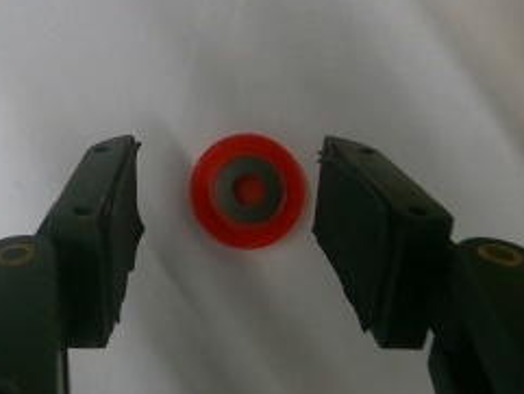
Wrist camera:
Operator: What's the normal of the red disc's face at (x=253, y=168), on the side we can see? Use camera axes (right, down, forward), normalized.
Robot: x=0.17, y=-0.02, z=-0.99
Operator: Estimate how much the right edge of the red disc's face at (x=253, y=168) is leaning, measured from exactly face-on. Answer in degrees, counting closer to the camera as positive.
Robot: -9
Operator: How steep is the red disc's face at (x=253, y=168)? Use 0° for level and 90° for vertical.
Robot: 2°.
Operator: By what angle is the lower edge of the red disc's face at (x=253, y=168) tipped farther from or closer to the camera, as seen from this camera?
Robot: Closer by 5°.
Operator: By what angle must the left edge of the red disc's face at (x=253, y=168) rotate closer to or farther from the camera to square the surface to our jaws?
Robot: Turn it farther from the camera by 1°.
